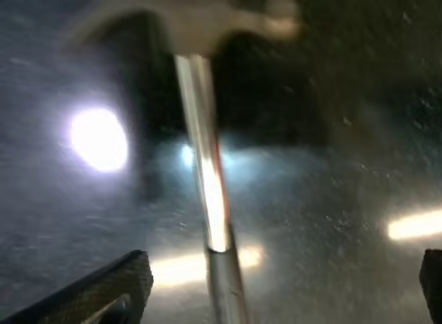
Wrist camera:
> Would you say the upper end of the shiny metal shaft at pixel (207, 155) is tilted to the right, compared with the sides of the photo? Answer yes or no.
No
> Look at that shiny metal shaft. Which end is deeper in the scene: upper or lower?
The lower end
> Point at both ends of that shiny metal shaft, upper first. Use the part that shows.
(190, 55) and (223, 251)
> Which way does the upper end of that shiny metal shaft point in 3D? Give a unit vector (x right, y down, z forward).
[-0.12, -0.87, -0.47]
